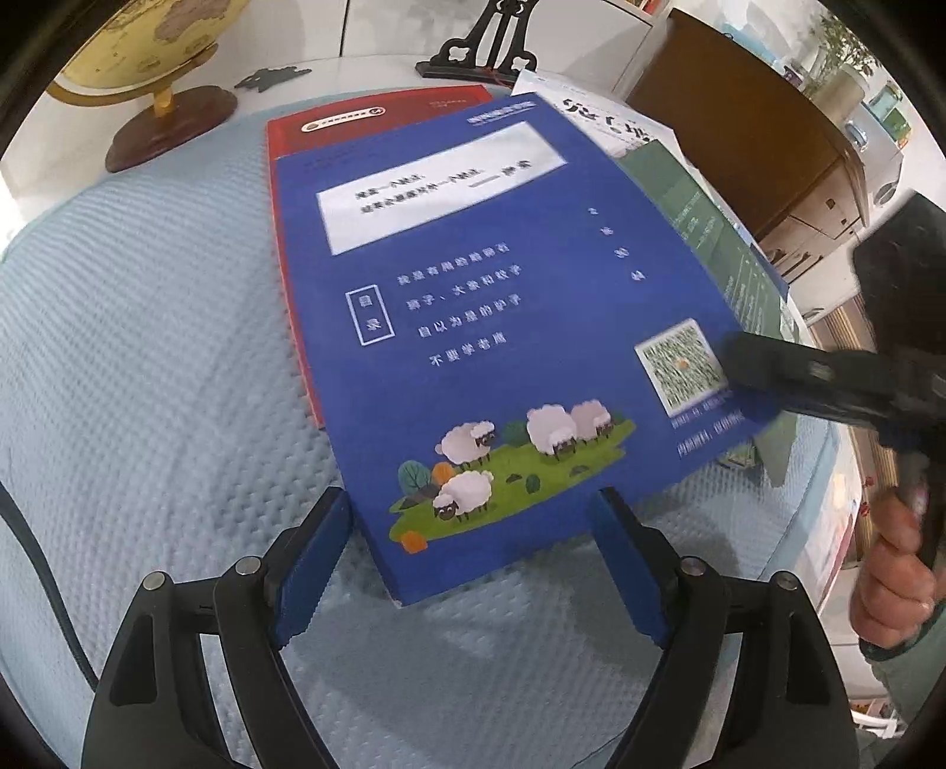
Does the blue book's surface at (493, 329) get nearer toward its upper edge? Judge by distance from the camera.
Nope
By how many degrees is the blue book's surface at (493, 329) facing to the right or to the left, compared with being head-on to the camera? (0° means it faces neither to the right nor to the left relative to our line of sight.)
To the right by 4°
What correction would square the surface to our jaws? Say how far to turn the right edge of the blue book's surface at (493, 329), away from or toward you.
Turn it away from me by 1°
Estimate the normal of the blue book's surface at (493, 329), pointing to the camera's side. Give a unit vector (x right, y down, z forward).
x=0.01, y=-0.31, z=-0.95
